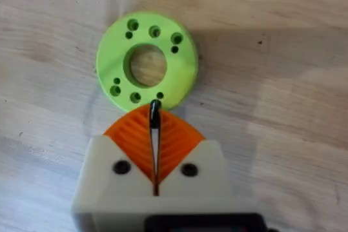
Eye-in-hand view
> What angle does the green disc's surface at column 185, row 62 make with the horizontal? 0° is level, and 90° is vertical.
1 deg.
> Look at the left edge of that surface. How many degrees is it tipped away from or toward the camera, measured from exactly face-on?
Away by 2 deg.
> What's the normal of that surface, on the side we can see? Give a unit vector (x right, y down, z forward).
x=-0.08, y=0.19, z=-0.98
